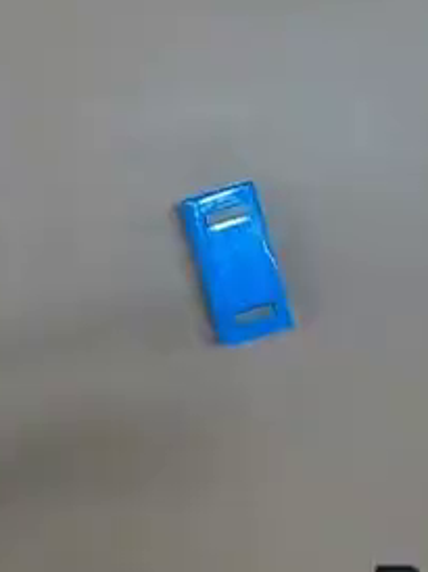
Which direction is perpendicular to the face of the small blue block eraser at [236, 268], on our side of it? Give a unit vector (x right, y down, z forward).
x=0.05, y=0.05, z=-1.00

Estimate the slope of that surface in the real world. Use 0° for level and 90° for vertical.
2°

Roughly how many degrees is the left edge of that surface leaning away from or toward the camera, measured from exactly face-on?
toward by 4°

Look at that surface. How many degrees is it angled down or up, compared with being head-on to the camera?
down by 2°

